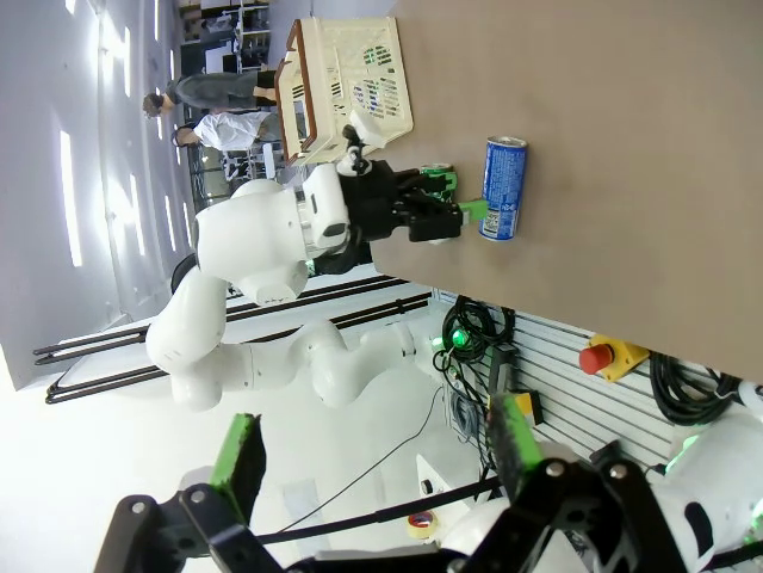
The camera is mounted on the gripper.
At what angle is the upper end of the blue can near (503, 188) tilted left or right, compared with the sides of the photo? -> Right by 4°
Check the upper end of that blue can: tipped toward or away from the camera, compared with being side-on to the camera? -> Toward the camera
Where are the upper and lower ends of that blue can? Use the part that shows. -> (506, 137) and (499, 240)
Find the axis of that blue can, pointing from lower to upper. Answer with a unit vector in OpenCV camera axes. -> x=-0.04, y=-0.86, z=-0.51
